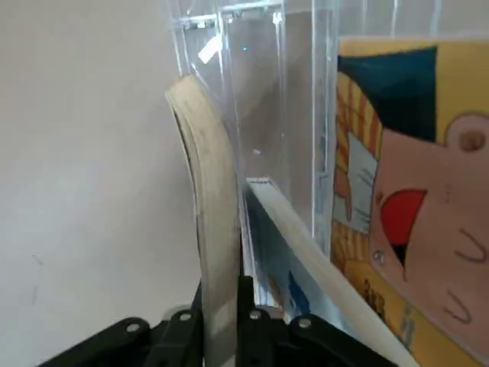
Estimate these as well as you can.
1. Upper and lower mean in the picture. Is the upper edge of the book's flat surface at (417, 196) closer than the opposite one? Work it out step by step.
Normal (right, down, forward): x=-0.99, y=0.14, z=-0.10
Result: Yes.
